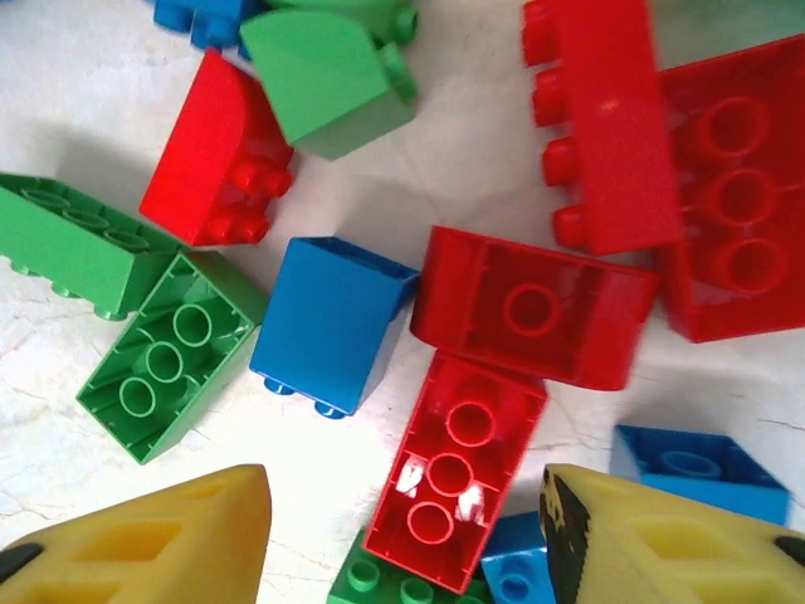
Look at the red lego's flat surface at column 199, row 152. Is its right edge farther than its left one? no
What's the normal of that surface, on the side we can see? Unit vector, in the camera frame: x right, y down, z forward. (-0.18, 0.14, -0.97)
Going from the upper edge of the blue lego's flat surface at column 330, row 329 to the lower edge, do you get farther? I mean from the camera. yes
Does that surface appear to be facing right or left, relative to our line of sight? left
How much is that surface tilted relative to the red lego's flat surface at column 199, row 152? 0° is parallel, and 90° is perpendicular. 1°
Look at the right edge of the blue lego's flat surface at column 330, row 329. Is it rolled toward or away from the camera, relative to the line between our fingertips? toward
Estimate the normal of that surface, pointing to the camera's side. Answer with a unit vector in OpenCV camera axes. (-0.20, 0.13, -0.97)
